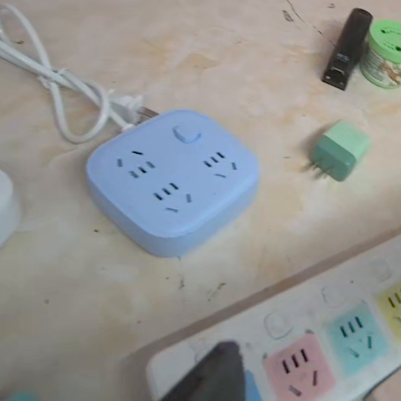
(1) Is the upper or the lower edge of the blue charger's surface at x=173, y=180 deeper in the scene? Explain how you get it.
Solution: Normal (right, down, forward): [0.01, -0.56, -0.83]
Result: upper
